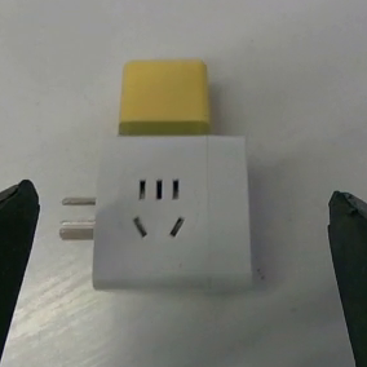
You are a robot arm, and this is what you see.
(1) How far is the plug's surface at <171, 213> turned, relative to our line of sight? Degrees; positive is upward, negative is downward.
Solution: 11
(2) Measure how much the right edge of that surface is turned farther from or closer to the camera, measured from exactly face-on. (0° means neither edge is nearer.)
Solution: 1 degree closer to the camera
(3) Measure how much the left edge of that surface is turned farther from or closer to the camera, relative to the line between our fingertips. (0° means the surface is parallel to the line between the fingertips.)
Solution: 2 degrees closer to the camera
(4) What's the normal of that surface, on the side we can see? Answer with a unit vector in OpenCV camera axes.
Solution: [0.00, -0.24, -0.97]
